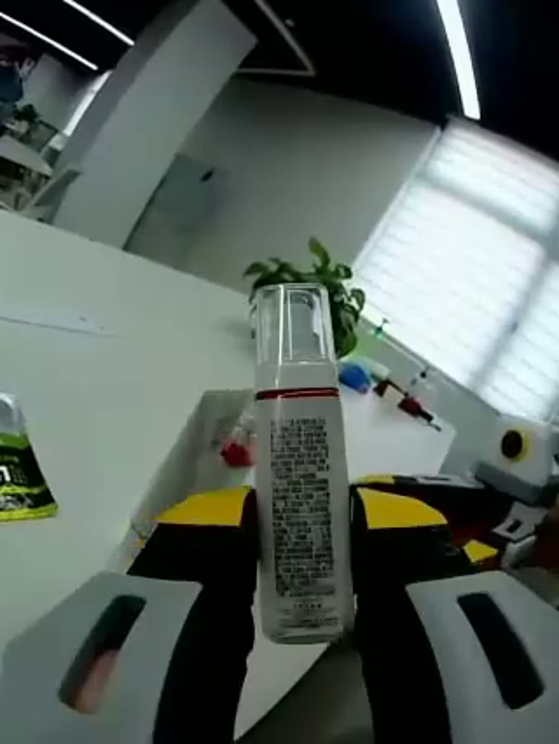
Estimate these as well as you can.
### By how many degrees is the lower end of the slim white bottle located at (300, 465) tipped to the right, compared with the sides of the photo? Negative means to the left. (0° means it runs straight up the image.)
3

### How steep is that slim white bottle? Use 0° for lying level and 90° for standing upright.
42°

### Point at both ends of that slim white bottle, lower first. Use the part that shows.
(308, 642) and (292, 284)

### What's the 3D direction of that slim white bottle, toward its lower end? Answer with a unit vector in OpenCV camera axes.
(0.03, 0.95, -0.31)

